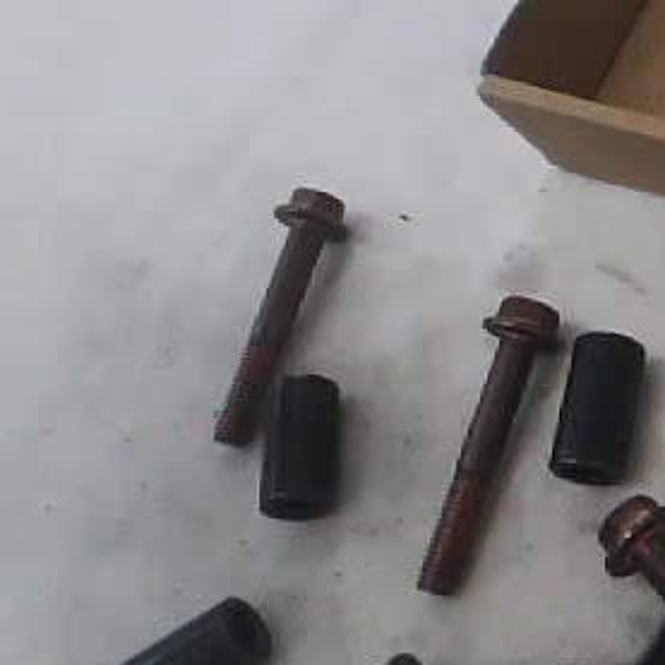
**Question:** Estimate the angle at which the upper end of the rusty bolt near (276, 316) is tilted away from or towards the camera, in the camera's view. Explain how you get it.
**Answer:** Ends: upper (323, 192); lower (228, 444)
Axis, lower to upper (right, down, forward): [0.31, -0.93, 0.19]
Result: away by 11°

